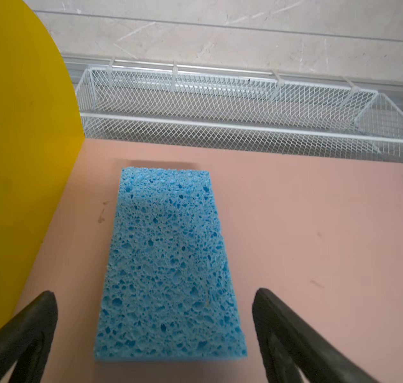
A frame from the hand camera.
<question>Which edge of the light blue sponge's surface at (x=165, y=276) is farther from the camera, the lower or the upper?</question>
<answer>Upper</answer>
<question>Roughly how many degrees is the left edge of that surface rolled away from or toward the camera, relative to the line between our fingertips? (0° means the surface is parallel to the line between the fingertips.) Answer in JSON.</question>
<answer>{"direction": "toward", "degrees": 2}</answer>
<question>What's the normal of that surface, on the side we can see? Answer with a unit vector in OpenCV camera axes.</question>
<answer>(0.20, -0.65, -0.74)</answer>
